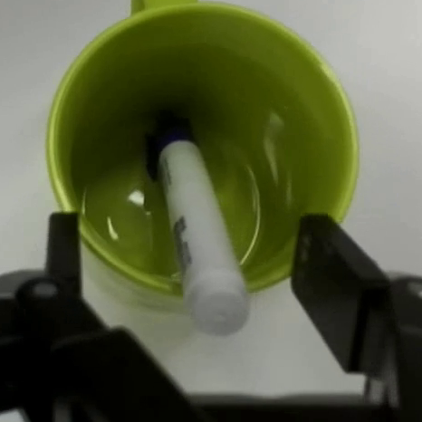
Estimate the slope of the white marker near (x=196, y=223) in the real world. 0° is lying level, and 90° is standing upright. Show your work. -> Ends: upper (x=167, y=116); lower (x=227, y=334)
Axis, lower to upper (right, down, forward): [-0.16, -0.53, 0.84]
Up: [0.15, -0.20, -0.97]
Result: 46°.
